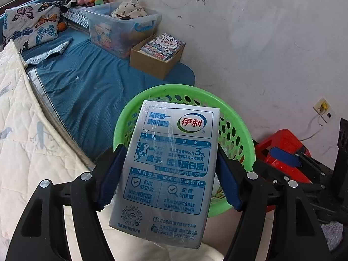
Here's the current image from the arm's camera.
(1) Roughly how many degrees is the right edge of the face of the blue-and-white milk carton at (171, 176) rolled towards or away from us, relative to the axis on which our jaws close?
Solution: towards by 8 deg
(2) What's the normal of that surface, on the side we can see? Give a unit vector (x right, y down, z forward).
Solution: (-0.09, -0.42, -0.90)
